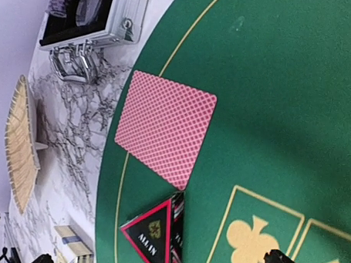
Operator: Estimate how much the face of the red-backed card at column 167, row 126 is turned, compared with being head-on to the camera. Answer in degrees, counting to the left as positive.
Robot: 45
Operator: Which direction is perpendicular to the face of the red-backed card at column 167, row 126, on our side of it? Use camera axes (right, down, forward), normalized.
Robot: x=-0.68, y=-0.10, z=-0.72
